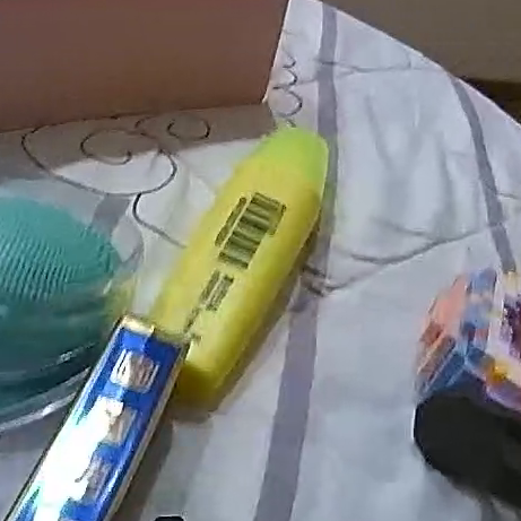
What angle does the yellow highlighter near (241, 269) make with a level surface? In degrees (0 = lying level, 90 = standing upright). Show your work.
Ends: lower (179, 412); upper (297, 124)
Axis, upper to lower (right, down, forward): [-0.26, 0.65, -0.71]
Up: [0.27, -0.74, -0.61]
Result: 7 degrees.
